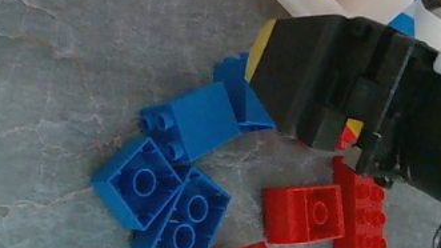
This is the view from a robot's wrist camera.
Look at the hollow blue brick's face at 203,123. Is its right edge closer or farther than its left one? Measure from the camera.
Farther
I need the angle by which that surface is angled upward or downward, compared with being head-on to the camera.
Up by 5 degrees
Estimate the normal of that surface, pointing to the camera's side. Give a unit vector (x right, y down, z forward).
x=0.62, y=-0.08, z=-0.78
